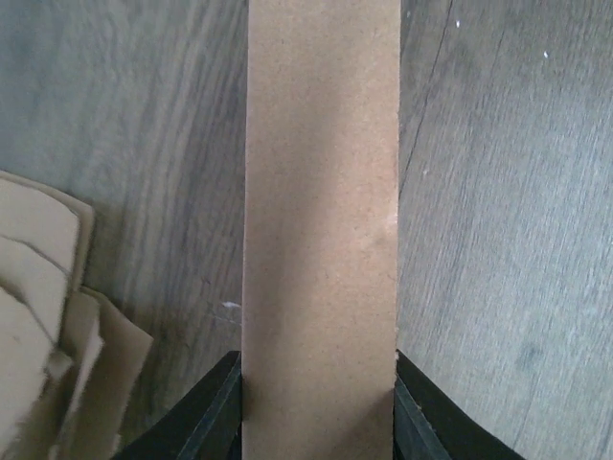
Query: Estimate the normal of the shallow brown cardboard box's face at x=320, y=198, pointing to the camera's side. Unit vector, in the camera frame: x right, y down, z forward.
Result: x=-0.13, y=-0.07, z=-0.99
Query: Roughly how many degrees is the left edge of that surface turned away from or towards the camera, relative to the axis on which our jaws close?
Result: away by 7 degrees
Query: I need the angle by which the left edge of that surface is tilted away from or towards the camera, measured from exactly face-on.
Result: away by 6 degrees
